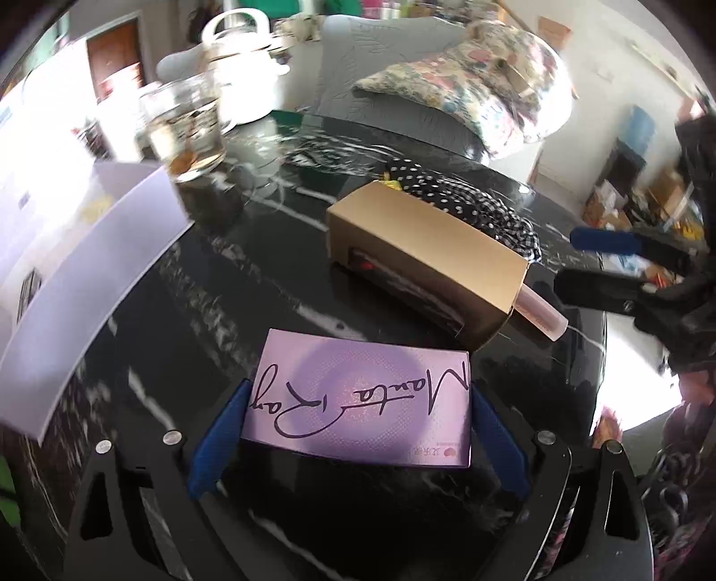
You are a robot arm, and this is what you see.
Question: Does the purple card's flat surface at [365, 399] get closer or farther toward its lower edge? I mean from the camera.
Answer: closer

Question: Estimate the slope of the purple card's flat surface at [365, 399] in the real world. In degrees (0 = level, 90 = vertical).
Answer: 3 deg

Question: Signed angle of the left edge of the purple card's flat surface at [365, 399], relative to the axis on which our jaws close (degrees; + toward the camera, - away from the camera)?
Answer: -2

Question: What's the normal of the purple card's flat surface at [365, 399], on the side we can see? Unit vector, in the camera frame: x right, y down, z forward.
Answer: (-0.01, -0.59, -0.80)

